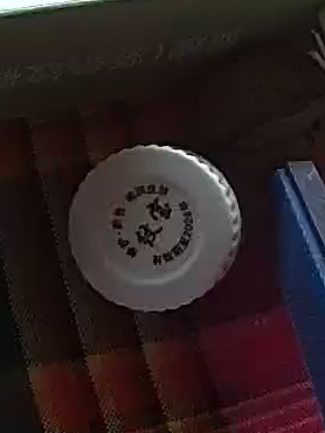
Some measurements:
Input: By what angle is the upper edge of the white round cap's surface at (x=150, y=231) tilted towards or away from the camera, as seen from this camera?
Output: 3 degrees towards the camera
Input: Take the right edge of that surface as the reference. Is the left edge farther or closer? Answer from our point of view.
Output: Farther
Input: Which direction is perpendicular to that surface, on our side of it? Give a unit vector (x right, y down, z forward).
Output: x=-0.14, y=0.03, z=-0.99
